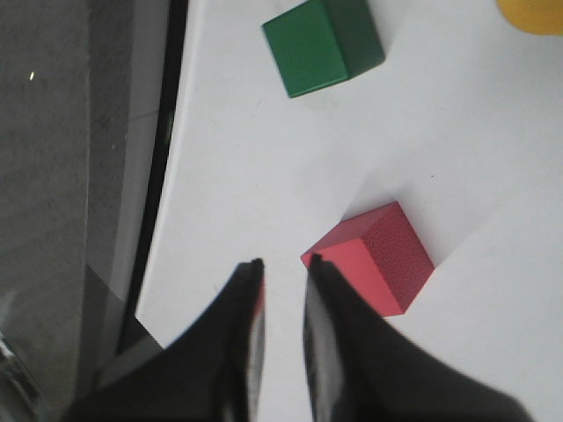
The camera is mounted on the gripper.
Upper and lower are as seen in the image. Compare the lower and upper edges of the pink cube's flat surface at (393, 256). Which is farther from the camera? the upper edge
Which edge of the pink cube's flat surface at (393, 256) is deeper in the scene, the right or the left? the right edge
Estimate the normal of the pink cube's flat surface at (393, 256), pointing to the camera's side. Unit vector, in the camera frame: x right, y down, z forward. x=0.64, y=-0.27, z=-0.72
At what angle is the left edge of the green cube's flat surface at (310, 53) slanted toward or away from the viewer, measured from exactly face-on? 35 deg away from the viewer
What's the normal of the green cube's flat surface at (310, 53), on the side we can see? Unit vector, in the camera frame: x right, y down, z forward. x=-0.61, y=0.47, z=-0.64
